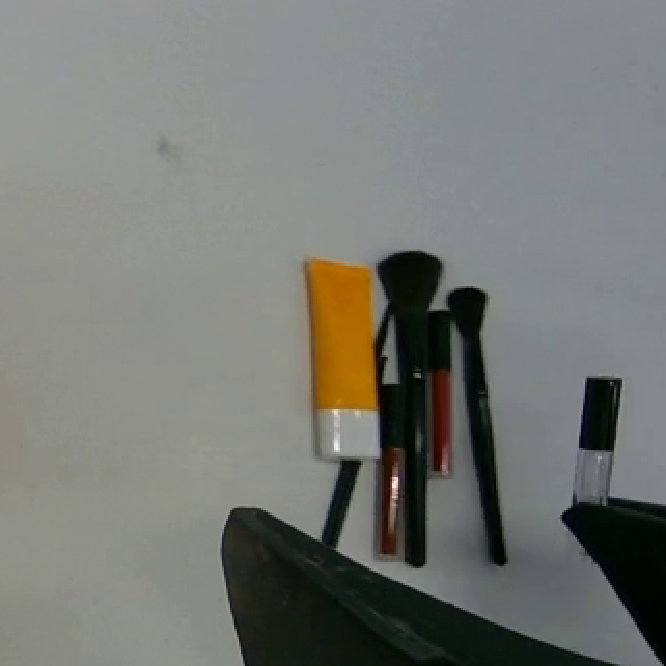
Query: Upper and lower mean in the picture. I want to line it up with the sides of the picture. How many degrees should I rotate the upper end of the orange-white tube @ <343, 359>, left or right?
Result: turn it 3 deg right
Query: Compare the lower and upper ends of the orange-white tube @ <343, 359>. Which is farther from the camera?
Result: upper
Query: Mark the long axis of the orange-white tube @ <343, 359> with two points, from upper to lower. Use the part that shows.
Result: <337, 256> and <348, 460>
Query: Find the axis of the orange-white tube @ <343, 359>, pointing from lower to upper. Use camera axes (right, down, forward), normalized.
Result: (-0.07, -0.94, 0.33)
